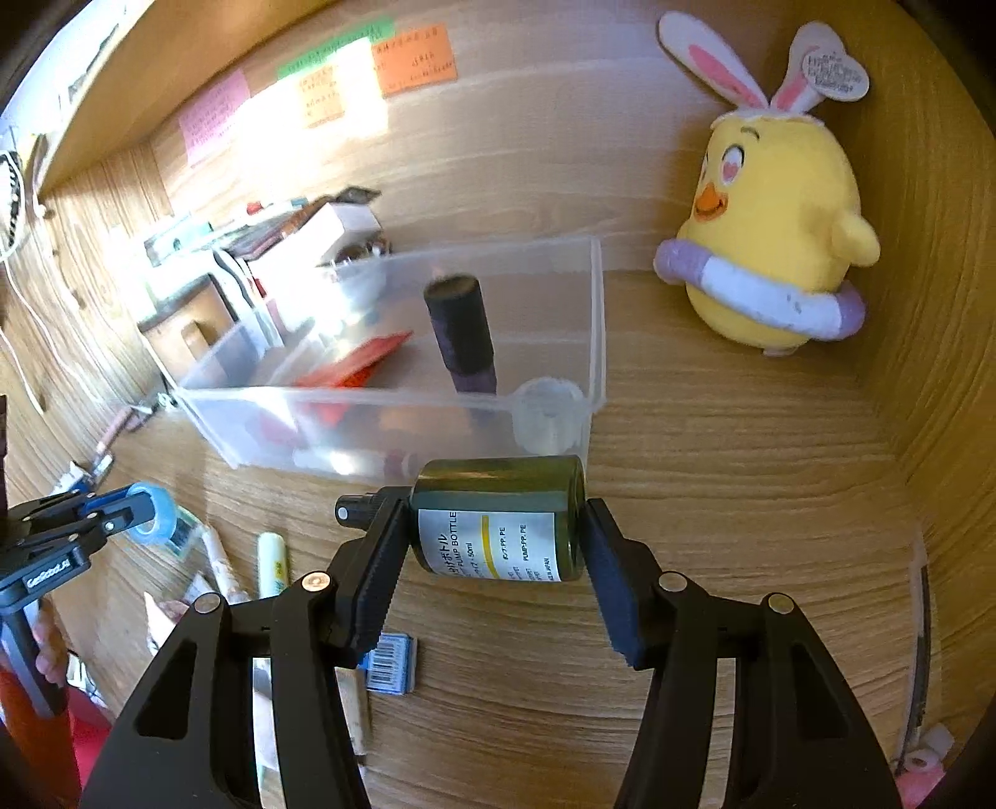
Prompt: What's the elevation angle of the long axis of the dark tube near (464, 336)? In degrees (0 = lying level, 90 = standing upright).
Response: 89 deg

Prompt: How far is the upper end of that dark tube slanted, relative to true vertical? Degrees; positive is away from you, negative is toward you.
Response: 1

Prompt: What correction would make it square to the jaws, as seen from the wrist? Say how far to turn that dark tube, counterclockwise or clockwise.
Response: turn it 13 deg clockwise

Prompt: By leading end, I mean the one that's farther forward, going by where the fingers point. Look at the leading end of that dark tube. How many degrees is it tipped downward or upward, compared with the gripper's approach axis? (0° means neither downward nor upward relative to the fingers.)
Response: 61 deg downward

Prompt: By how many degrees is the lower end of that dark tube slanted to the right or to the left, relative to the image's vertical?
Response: 16 deg to the right

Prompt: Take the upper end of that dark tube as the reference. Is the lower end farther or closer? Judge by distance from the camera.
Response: farther

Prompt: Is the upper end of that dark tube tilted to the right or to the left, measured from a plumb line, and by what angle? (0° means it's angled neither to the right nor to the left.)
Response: 1 deg to the left

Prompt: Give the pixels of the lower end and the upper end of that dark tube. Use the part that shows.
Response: (481, 397) and (447, 275)

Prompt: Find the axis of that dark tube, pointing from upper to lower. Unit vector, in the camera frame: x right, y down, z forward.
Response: x=0.18, y=0.73, z=0.66

